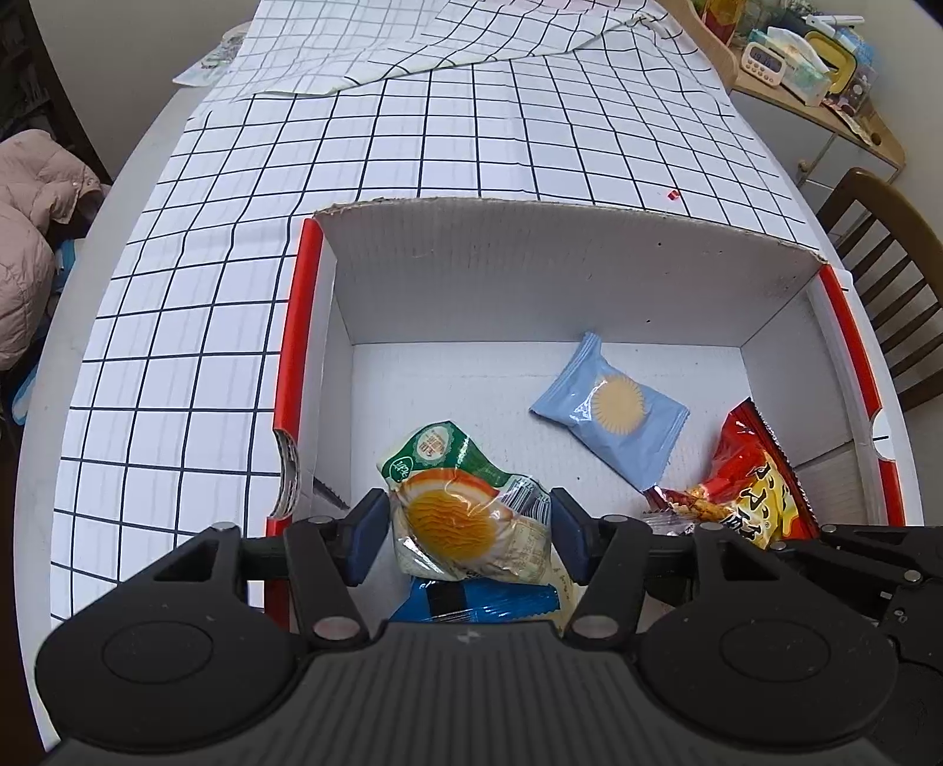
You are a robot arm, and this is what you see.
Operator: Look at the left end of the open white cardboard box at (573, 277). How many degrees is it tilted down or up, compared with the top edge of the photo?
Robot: 0°
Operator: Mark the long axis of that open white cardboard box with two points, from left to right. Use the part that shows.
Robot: (319, 291) and (823, 290)
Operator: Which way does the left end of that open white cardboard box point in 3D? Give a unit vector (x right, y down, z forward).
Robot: x=-1.00, y=0.05, z=-0.02
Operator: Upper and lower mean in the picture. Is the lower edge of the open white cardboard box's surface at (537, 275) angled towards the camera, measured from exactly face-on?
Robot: nope
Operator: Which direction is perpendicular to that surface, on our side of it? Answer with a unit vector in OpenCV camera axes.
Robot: x=0.06, y=0.89, z=-0.46
